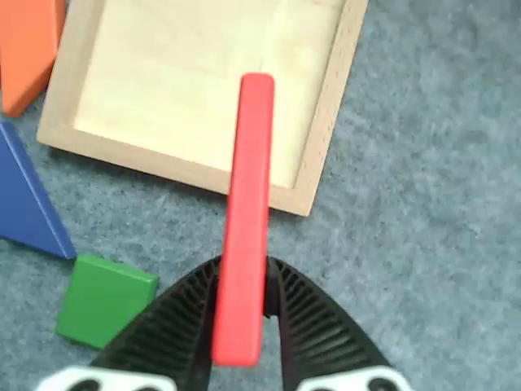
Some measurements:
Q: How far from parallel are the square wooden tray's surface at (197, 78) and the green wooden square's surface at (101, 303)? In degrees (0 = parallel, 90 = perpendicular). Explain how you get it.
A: Normal (right, down, forward): x=-0.04, y=0.01, z=-1.00
Other normal: x=-0.03, y=-0.02, z=-1.00
Result: 2°
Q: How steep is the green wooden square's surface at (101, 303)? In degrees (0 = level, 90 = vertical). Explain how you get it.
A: Normal (right, down, forward): x=-0.03, y=-0.02, z=-1.00
Up: x=-0.03, y=0.02, z=-1.00
Result: 2°
